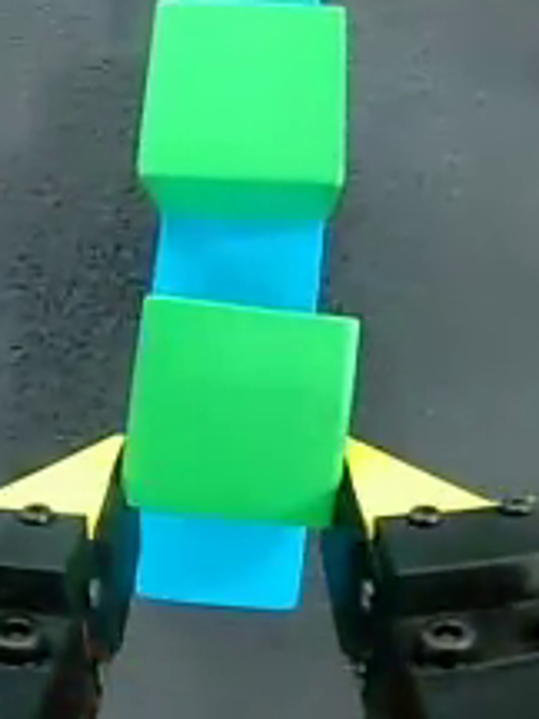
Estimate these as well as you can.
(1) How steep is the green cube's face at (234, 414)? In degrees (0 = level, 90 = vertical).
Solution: 7°
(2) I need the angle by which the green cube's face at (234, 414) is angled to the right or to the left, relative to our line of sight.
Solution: 0°
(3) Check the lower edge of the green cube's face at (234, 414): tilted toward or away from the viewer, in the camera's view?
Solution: away
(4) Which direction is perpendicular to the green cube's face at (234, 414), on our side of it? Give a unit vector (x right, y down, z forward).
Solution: x=0.06, y=0.11, z=-0.99
